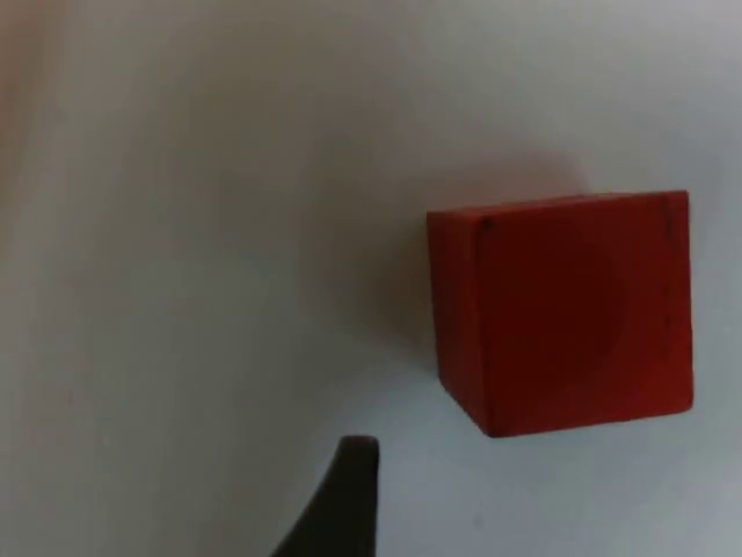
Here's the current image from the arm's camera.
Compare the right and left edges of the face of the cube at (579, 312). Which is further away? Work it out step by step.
Normal (right, down, forward): (0.11, 0.07, -0.99)
Result: right

